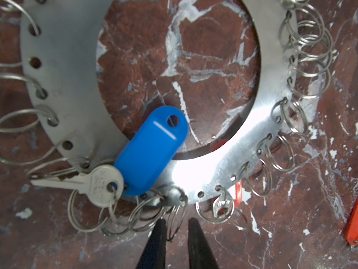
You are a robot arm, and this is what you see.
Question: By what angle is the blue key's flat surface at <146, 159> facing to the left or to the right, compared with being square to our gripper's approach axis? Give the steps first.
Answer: Normal (right, down, forward): x=0.24, y=0.29, z=-0.93
Fingers: x=-0.02, y=-0.48, z=0.88
Result: 13° right

